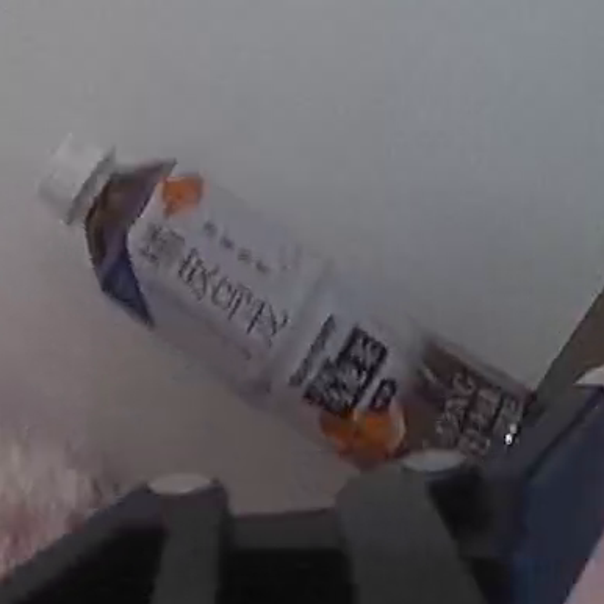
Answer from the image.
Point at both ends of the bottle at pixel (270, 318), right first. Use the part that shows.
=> (500, 464) and (51, 159)
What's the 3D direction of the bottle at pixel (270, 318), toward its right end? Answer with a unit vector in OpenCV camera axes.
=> (0.84, 0.54, 0.10)
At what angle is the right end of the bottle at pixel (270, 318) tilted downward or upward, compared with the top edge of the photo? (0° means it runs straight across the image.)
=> Down by 34 degrees
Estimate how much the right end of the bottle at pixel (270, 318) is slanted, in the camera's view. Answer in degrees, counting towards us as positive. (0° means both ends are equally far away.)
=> -5
